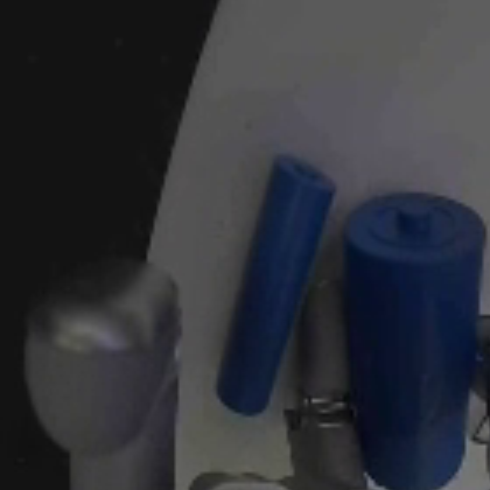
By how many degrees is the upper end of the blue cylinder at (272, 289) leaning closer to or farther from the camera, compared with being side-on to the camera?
closer by 22 degrees
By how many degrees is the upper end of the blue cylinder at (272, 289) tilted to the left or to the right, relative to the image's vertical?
right by 16 degrees
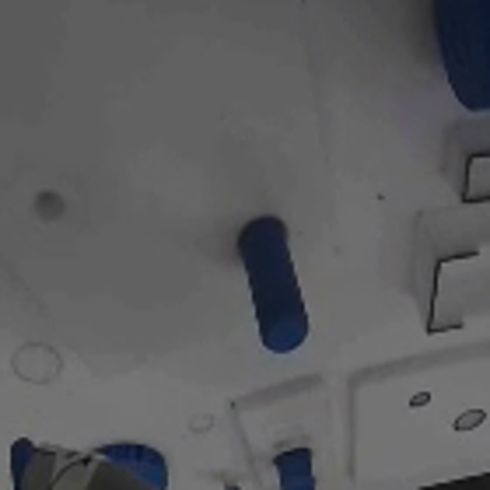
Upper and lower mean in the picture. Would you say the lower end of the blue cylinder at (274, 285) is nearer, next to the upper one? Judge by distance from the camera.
yep
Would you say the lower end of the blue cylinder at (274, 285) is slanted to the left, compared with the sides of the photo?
nope
